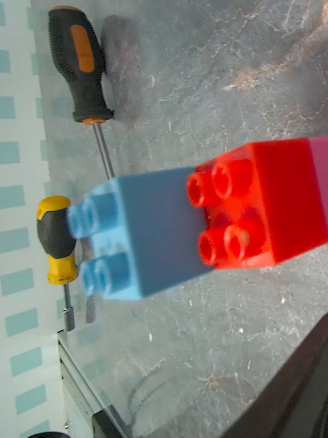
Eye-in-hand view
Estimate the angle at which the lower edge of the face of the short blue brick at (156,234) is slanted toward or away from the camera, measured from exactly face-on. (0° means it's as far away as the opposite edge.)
4° toward
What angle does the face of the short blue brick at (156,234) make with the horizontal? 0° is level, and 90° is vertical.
83°
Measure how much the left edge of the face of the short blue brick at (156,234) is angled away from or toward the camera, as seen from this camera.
9° toward
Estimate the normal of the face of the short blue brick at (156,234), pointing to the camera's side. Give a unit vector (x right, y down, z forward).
(0.17, -0.10, -0.98)
